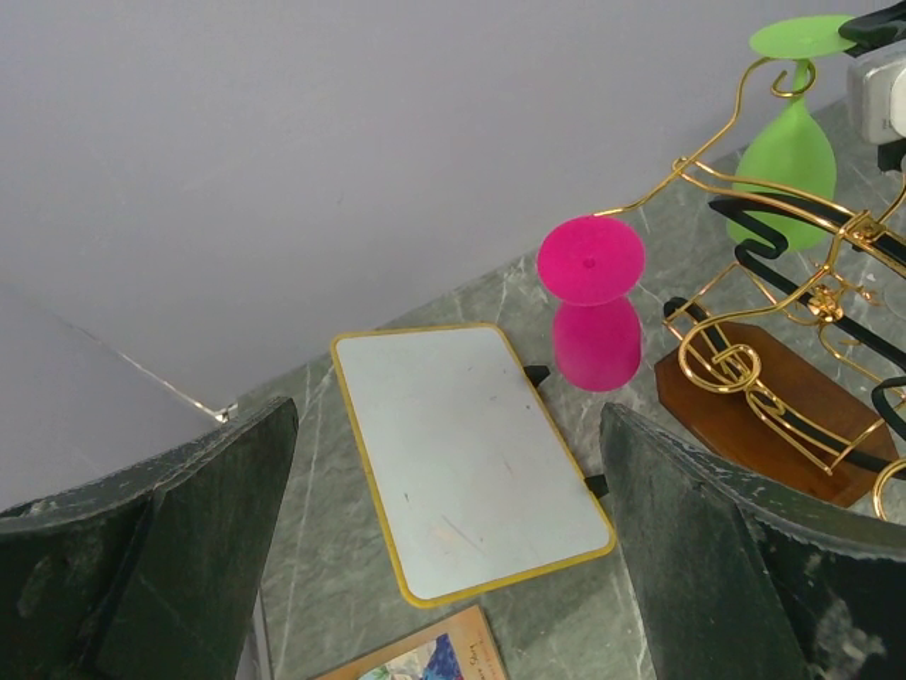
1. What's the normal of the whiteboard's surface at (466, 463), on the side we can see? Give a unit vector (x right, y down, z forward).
(0.25, -0.70, -0.67)
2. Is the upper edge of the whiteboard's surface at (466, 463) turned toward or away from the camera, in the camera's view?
Away.
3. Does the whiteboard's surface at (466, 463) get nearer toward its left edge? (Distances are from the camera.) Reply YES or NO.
YES
